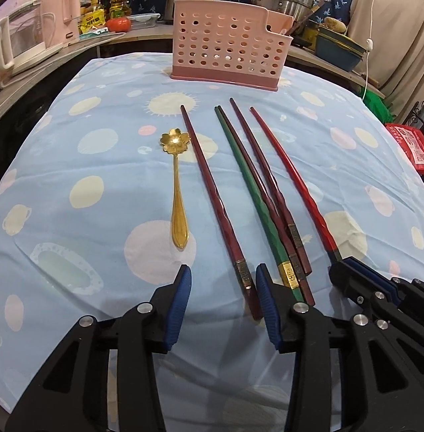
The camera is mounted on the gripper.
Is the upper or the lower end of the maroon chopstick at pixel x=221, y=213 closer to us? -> Lower
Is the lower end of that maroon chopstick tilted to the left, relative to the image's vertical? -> No
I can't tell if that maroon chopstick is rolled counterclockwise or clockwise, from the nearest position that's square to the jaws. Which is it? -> CCW
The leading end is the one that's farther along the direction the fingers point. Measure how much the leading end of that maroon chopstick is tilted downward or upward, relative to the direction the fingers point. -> 45 degrees up
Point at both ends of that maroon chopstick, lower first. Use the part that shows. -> x=260, y=319 and x=182, y=107
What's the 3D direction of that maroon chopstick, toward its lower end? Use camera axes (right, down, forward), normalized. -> [0.28, 0.83, -0.48]
